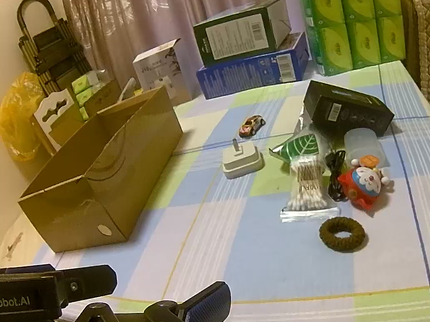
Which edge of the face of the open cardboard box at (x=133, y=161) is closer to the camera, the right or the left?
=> left
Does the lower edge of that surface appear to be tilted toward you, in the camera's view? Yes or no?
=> yes
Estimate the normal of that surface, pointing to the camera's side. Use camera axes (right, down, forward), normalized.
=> [0.92, -0.17, -0.35]
